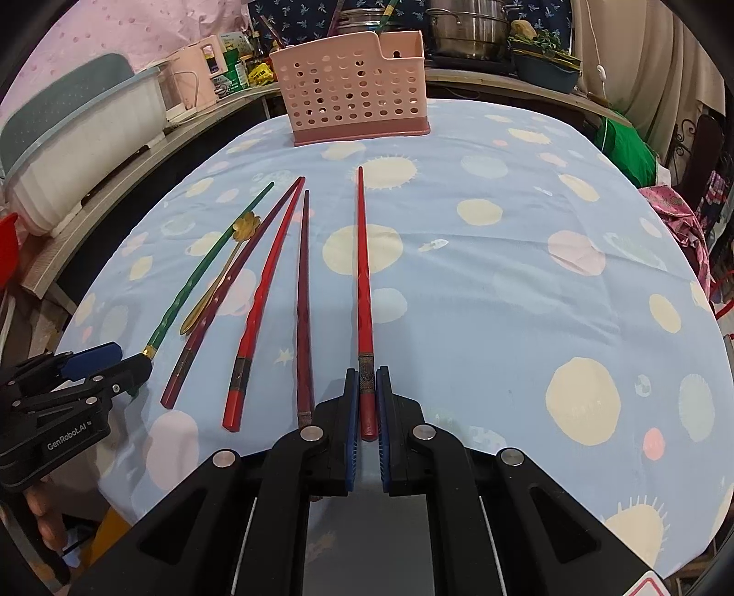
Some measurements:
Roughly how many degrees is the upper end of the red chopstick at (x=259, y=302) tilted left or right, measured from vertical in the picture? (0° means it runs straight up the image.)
Right by 16 deg
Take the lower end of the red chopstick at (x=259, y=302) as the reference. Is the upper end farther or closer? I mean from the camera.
Farther
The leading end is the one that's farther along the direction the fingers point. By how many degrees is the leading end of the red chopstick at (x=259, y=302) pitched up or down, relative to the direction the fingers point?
Up by 38 deg
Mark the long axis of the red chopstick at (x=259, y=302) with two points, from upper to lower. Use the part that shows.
(x=303, y=177) and (x=230, y=431)
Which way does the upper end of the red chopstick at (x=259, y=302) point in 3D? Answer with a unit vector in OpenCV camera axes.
[0.01, -0.78, 0.63]
